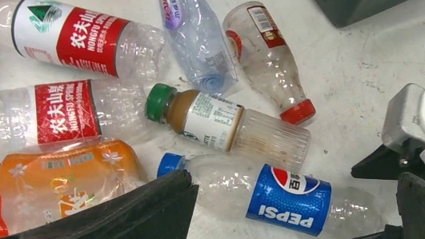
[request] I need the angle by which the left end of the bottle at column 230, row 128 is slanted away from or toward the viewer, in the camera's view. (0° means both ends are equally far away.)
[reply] away by 2 degrees
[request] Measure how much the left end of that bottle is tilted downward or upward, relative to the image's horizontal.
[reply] up by 20 degrees
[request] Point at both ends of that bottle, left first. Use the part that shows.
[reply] column 147, row 98 and column 305, row 155
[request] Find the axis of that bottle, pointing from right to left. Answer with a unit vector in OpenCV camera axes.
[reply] [-0.94, -0.34, 0.09]
